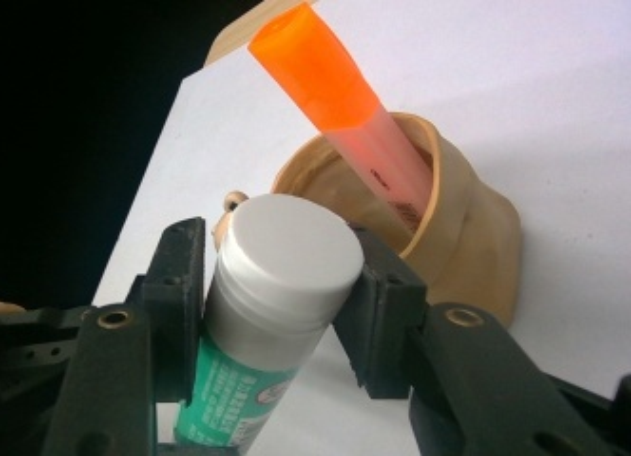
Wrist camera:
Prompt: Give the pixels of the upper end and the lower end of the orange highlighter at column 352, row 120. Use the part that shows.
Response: column 273, row 18 and column 430, row 221

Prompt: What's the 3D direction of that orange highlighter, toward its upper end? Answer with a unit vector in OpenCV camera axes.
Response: (-0.57, -0.57, -0.60)

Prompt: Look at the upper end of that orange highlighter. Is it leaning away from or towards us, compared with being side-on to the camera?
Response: towards us

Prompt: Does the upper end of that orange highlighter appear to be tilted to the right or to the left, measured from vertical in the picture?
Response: to the left

